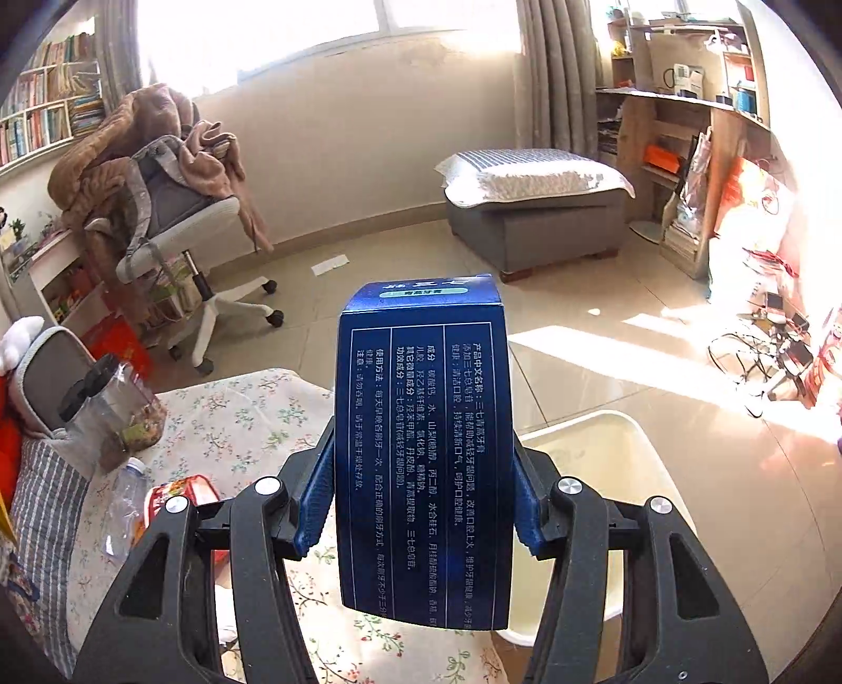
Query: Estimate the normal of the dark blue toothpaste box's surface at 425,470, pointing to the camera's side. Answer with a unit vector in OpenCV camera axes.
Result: (-0.14, -0.24, -0.96)
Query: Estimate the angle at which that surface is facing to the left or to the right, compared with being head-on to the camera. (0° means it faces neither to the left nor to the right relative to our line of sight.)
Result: 7 degrees left.
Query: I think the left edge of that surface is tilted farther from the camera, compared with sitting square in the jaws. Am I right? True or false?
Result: True.
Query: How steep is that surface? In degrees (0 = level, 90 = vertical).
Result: 36 degrees.
